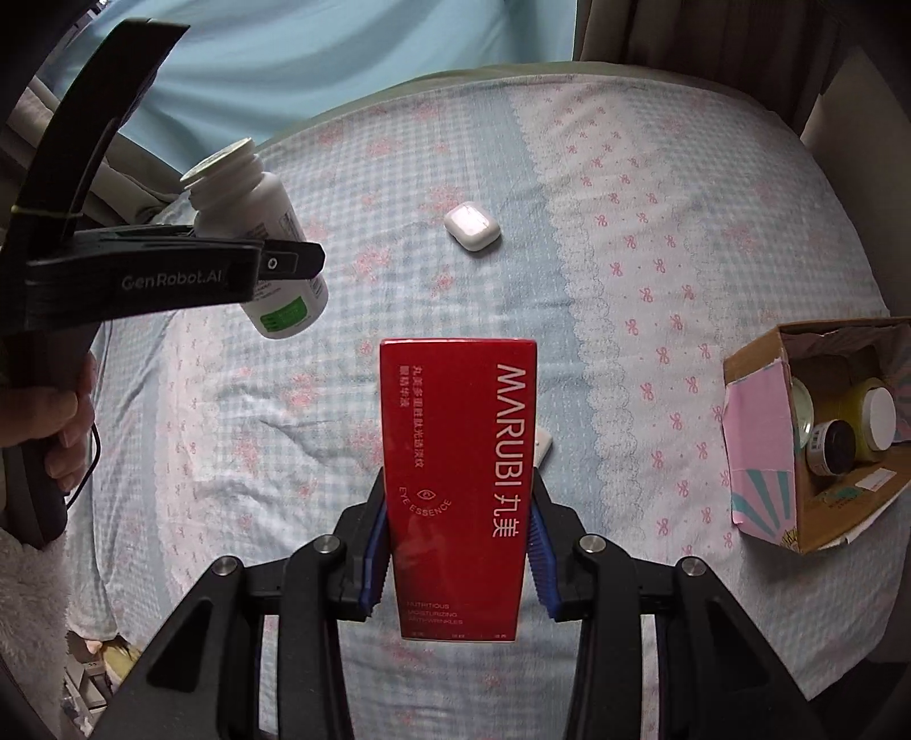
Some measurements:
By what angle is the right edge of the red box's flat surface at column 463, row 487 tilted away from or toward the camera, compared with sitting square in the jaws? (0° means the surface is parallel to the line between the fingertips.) Toward by 5 deg.
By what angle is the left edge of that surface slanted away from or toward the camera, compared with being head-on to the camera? Away by 4 deg.
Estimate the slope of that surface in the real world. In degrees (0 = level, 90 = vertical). 17 deg.
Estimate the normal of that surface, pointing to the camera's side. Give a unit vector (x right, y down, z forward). [-0.09, 0.03, -1.00]
